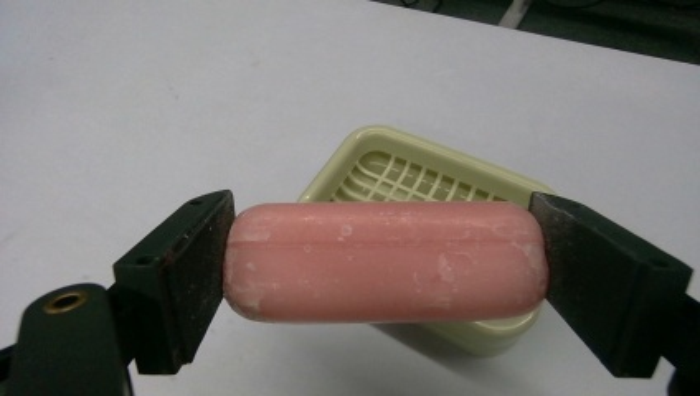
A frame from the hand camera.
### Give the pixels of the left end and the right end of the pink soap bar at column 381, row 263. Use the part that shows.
column 226, row 267 and column 546, row 259

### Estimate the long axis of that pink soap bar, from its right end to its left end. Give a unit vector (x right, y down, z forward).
[-1.00, 0.02, -0.01]

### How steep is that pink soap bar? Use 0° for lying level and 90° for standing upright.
4°.

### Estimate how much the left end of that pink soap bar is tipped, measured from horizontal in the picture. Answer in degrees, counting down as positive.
2

